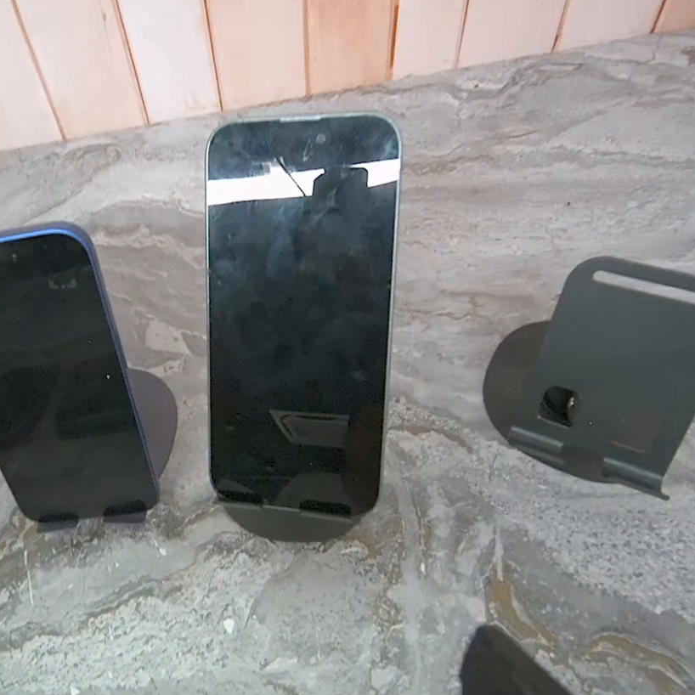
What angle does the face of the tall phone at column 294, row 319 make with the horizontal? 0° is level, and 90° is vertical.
48 degrees
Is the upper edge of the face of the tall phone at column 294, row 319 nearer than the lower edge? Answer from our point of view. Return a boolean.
true
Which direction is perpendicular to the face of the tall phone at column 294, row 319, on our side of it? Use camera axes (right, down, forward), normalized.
x=0.02, y=0.24, z=-0.97
